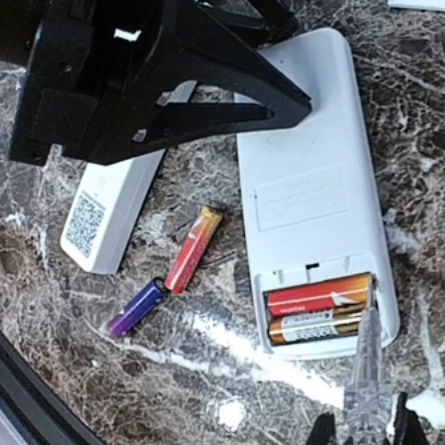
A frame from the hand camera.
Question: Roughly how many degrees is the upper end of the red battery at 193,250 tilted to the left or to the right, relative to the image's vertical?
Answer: 27° right

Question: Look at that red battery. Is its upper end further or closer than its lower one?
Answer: closer

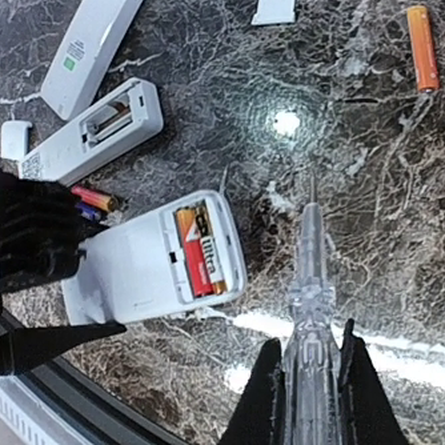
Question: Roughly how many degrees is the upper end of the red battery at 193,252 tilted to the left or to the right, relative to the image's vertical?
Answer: 14° left

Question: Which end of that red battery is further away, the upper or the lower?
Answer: upper

